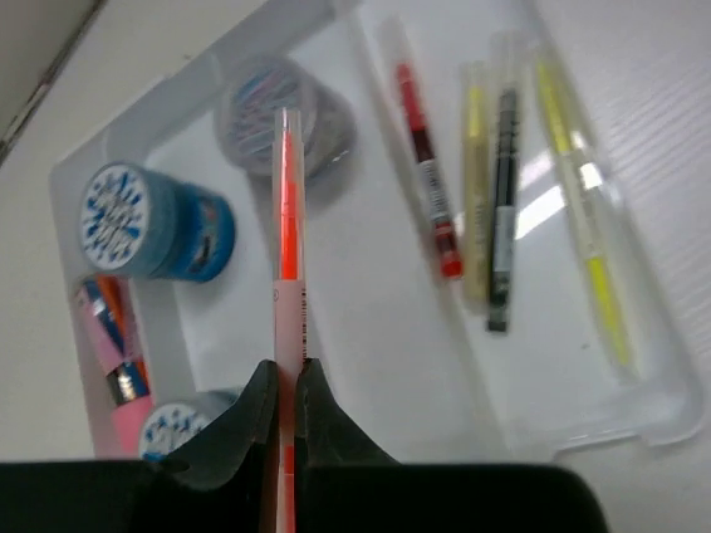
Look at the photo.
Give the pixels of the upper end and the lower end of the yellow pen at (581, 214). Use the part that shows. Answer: (536, 52) and (625, 373)
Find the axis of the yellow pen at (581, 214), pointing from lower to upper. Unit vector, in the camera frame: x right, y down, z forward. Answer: [-0.20, -0.96, 0.20]
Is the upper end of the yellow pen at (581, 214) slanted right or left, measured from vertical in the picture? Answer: Left
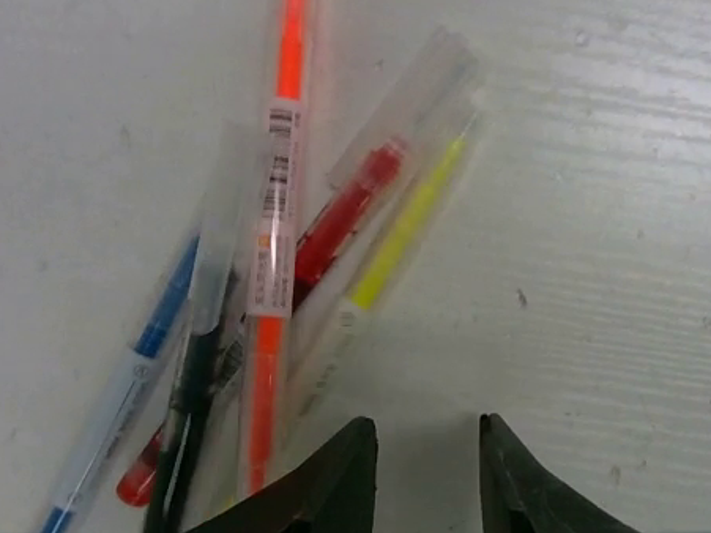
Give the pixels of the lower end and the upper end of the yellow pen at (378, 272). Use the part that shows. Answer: (281, 426) and (479, 115)
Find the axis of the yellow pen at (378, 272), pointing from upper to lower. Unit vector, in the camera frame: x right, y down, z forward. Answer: [-0.53, 0.84, 0.13]
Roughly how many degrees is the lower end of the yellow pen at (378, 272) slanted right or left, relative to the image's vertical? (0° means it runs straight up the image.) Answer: 32 degrees left
